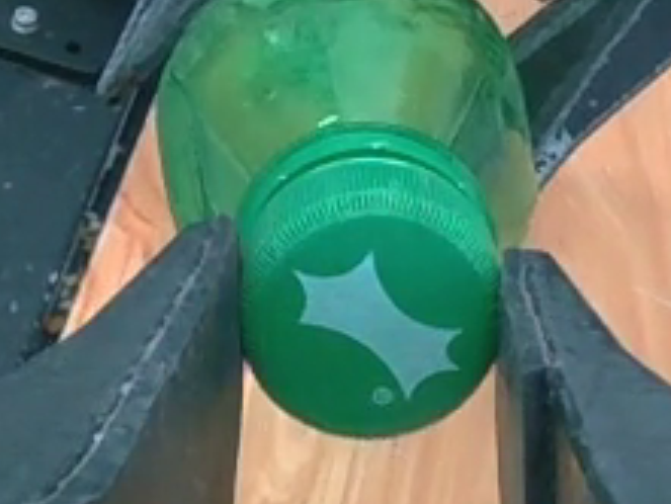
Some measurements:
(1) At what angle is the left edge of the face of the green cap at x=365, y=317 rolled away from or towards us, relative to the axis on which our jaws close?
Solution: towards by 3 degrees
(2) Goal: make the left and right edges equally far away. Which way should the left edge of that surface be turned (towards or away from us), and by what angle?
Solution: 0 degrees
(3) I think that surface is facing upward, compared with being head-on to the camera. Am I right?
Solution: no
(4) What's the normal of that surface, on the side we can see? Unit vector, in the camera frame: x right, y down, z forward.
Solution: (-0.03, 0.35, -0.94)
